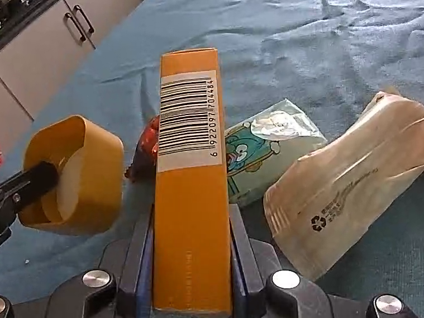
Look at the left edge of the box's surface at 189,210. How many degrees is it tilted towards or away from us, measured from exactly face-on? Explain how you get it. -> Normal (right, down, forward): x=-0.12, y=-0.38, z=-0.92
Result: 11° away
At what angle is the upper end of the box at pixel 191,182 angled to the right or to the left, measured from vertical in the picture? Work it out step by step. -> Ends: upper 187,49; lower 194,314
Result: 2° left
